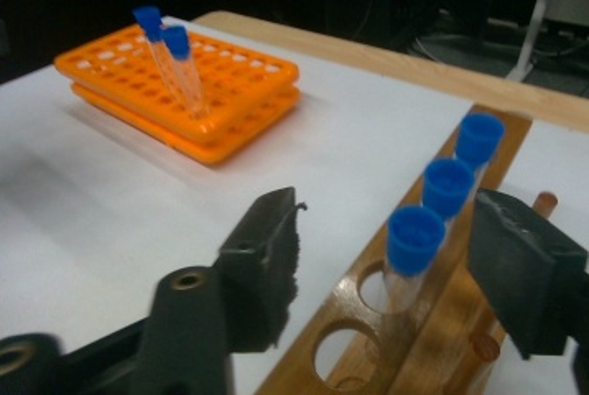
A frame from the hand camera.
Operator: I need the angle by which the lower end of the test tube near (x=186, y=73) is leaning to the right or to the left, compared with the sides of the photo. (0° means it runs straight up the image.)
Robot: 16° right.
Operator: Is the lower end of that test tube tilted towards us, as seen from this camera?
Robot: Nope.
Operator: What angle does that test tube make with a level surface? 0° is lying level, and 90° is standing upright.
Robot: 82°.
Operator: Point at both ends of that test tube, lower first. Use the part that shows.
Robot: (x=198, y=117) and (x=173, y=26)
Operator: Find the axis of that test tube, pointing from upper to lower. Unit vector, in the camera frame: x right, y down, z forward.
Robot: x=0.03, y=0.64, z=0.77
